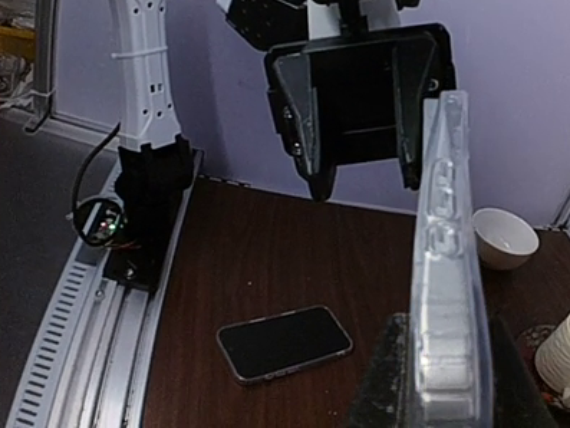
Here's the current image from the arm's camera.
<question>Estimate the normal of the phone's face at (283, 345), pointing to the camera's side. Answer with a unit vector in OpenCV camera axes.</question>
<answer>[0.20, -0.76, -0.62]</answer>
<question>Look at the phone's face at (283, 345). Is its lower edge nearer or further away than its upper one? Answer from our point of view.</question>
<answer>nearer</answer>
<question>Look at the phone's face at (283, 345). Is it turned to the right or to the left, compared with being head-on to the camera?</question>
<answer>right</answer>
